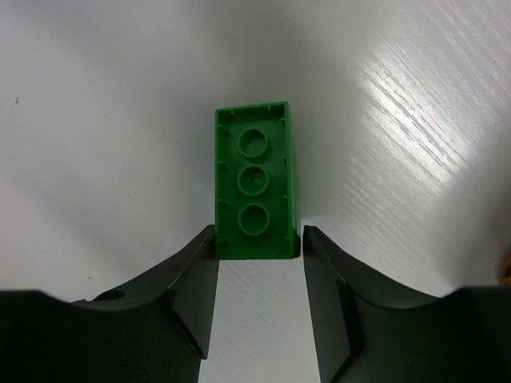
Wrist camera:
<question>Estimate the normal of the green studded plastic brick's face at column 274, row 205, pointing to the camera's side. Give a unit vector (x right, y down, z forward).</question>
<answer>x=-0.22, y=-0.10, z=-0.97</answer>
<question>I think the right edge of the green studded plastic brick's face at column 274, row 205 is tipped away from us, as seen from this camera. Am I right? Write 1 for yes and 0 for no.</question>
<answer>0</answer>
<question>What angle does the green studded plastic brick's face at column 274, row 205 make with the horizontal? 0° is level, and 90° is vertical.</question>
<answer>27°</answer>
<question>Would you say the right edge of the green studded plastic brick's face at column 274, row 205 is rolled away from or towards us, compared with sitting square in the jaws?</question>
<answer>towards us</answer>
